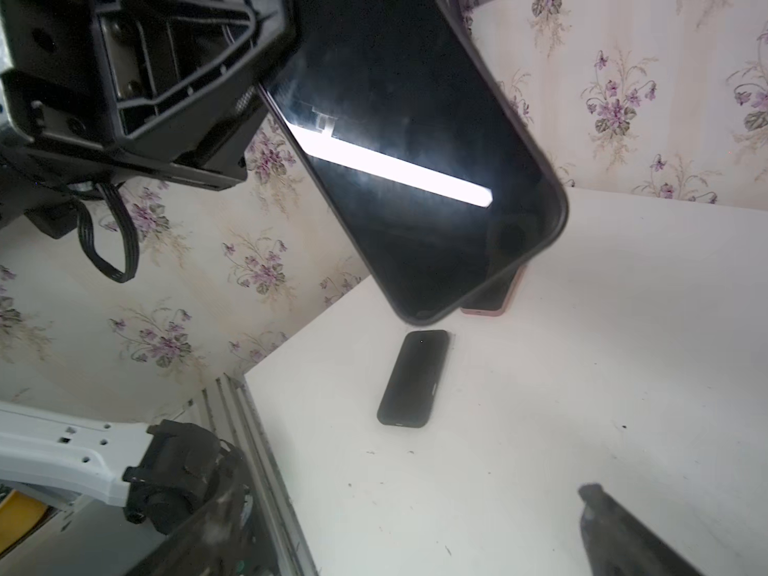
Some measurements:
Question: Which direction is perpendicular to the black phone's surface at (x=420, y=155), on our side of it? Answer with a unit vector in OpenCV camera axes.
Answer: (-0.37, 0.11, -0.92)

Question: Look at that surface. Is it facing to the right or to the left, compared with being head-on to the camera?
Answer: Left.

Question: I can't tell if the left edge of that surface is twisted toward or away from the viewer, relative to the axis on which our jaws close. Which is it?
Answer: Away.

